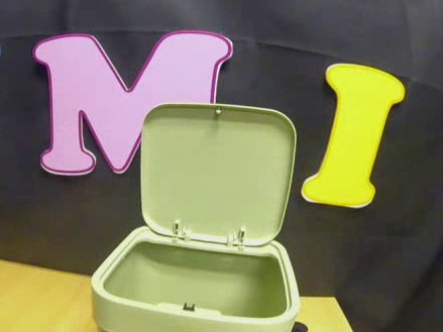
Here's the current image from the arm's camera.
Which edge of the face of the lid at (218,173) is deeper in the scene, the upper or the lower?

lower

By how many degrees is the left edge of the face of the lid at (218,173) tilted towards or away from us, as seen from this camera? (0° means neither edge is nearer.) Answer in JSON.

{"direction": "away", "degrees": 5}

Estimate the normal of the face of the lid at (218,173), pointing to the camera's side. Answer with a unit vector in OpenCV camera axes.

x=-0.07, y=0.20, z=-0.98

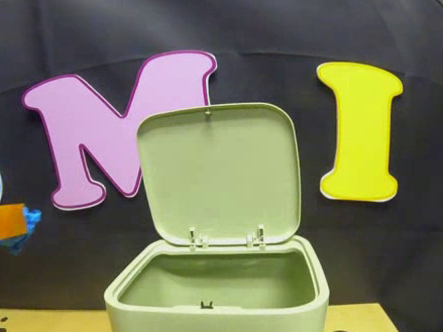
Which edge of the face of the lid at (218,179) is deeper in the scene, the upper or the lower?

lower

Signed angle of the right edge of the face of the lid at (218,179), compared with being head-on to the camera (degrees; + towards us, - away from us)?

8

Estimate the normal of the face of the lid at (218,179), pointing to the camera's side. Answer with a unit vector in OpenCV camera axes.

x=-0.12, y=0.12, z=-0.99

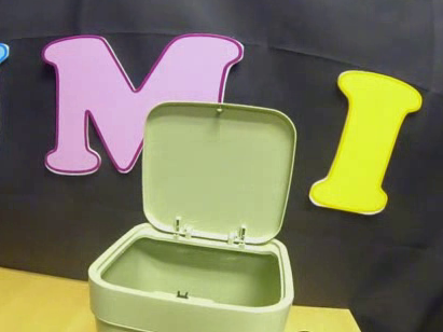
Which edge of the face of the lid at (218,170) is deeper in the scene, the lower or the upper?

lower

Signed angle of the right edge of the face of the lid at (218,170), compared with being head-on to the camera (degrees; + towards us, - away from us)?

8

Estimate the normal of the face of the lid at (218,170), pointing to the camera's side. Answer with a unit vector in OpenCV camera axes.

x=-0.13, y=0.16, z=-0.98

